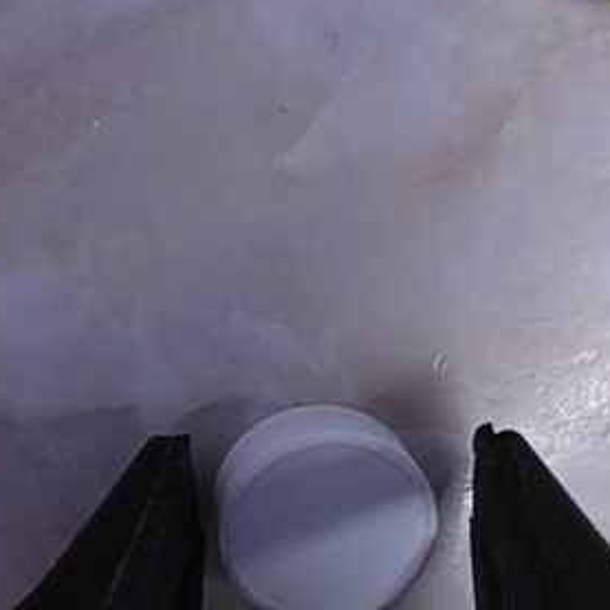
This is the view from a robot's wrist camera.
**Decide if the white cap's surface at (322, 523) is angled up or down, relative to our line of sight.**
Down.

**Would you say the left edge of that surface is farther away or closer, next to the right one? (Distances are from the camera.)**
Closer.

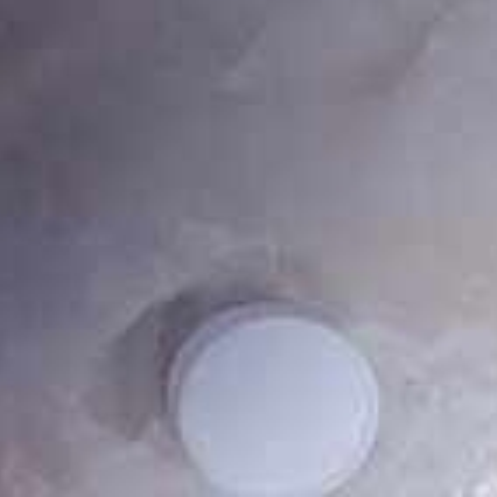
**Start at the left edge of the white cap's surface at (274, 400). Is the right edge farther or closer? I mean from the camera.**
Farther.

